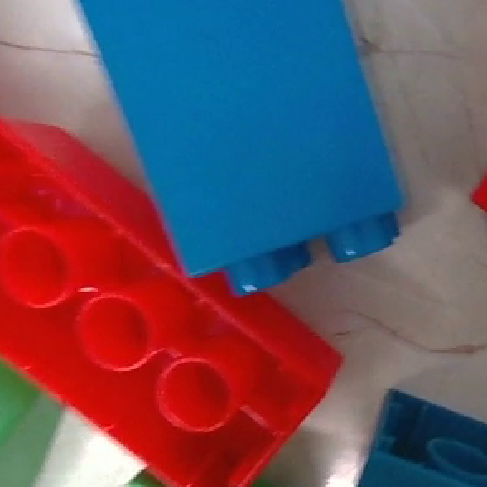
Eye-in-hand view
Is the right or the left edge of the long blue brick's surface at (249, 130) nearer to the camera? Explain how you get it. Normal (right, down, forward): x=-0.30, y=0.10, z=-0.95
Result: Right.
